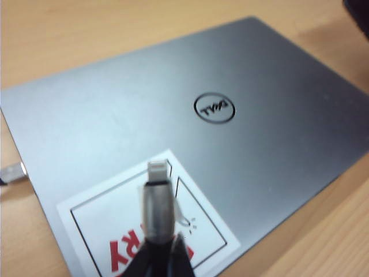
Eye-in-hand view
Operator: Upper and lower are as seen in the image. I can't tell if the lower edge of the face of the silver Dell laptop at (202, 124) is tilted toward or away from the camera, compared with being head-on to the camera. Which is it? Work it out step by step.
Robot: Normal (right, down, forward): [0.09, -0.60, -0.79]
Result: toward the camera
